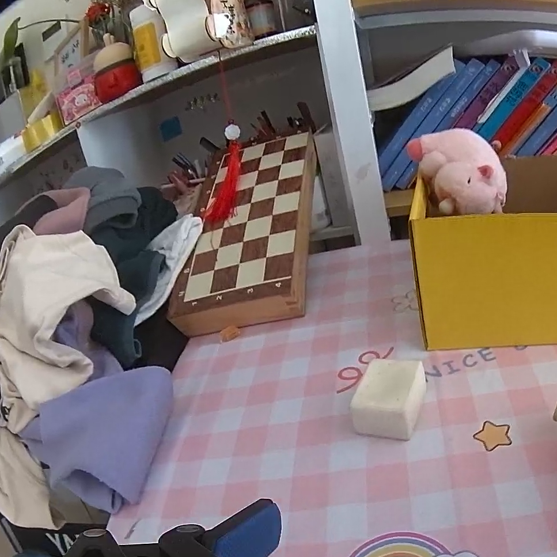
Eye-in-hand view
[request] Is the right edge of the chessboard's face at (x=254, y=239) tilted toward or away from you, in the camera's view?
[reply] toward
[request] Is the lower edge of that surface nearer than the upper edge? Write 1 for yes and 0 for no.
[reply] 1
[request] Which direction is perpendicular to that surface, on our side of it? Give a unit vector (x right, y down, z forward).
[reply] (-0.35, -0.57, -0.74)
